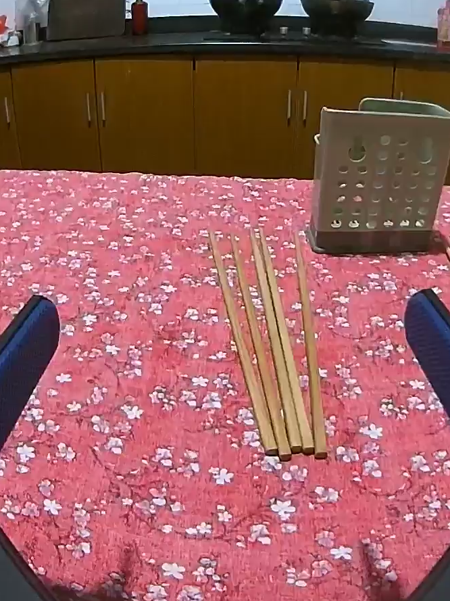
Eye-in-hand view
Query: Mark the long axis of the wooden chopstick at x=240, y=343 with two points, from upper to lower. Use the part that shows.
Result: x=209, y=230 and x=273, y=455
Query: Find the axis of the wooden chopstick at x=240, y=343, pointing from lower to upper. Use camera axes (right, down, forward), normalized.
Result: (-0.16, -0.62, 0.76)
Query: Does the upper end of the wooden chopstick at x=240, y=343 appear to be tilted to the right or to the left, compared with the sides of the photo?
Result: left
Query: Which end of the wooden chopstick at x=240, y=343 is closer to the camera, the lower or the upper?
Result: lower
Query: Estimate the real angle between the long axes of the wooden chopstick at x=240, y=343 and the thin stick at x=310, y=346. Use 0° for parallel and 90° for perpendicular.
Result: 14°
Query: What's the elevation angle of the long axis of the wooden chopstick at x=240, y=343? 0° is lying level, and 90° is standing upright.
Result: 1°
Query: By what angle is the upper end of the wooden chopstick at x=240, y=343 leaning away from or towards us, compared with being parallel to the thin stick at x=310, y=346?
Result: 1° towards
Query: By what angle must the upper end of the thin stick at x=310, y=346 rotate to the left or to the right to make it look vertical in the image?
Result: turn it 6° right
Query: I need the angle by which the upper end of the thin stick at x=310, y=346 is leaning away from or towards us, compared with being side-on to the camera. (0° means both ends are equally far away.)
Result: 49° away
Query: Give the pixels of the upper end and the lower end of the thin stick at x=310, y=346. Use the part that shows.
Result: x=296, y=232 and x=321, y=458
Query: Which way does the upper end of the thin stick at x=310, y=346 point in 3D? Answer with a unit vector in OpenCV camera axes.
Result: (0.08, -0.62, 0.78)
